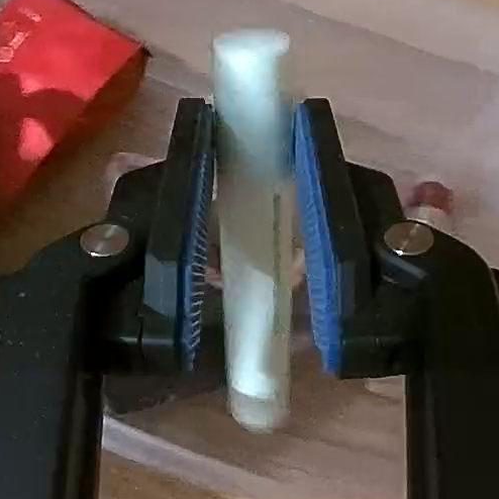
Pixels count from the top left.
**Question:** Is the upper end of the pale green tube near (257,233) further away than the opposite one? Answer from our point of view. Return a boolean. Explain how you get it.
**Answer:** Ends: upper (251,29); lower (264,432)
Axis, lower to upper (right, down, forward): (-0.03, -0.82, -0.57)
Result: false

